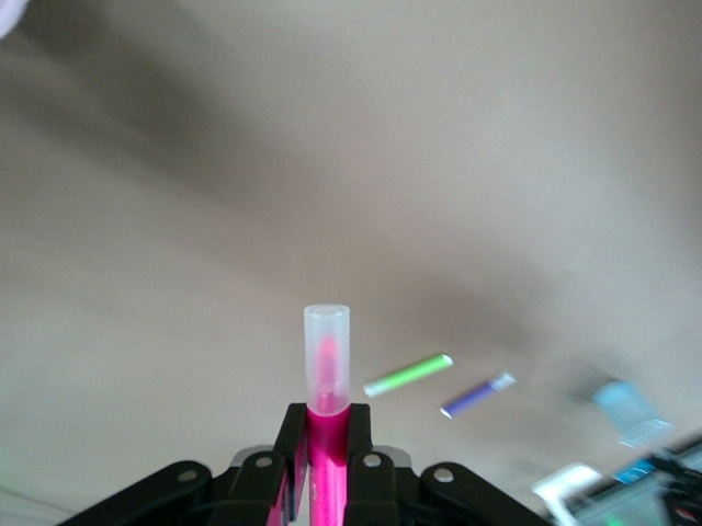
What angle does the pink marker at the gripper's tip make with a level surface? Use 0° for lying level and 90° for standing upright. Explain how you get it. Ends: upper (326, 305); lower (327, 525)
Axis, lower to upper (right, down, forward): x=0.00, y=-1.00, z=-0.06
Up: x=0.23, y=0.67, z=-0.70
Result: 39 degrees
